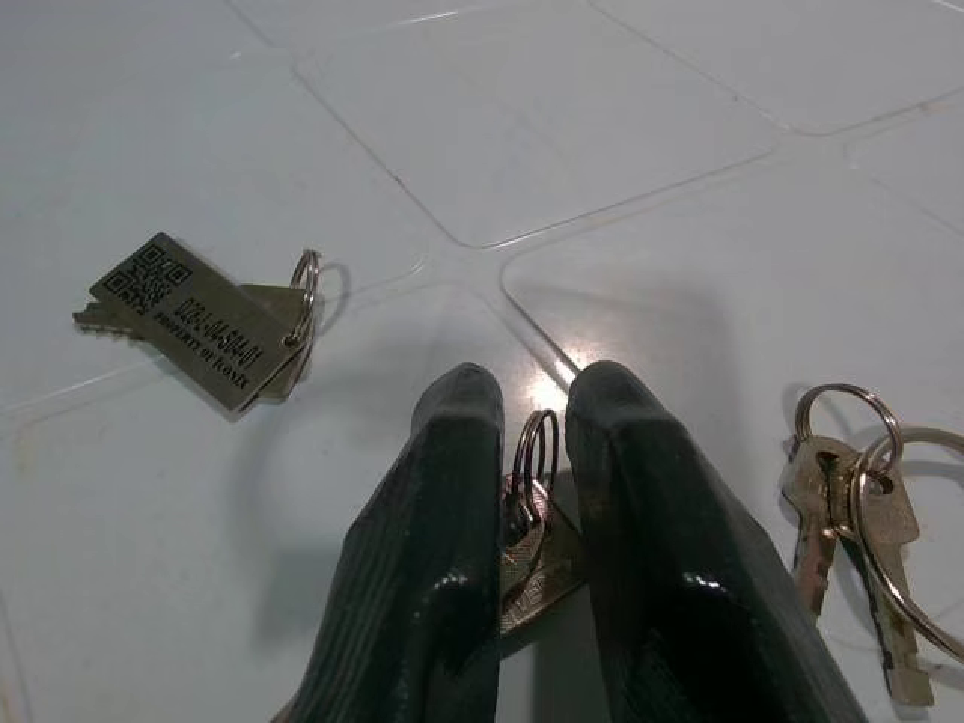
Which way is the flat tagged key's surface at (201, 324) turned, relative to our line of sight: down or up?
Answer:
up
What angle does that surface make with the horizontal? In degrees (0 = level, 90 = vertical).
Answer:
5 degrees
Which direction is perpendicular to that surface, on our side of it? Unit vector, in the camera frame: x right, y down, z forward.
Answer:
(-0.01, -0.50, -0.87)
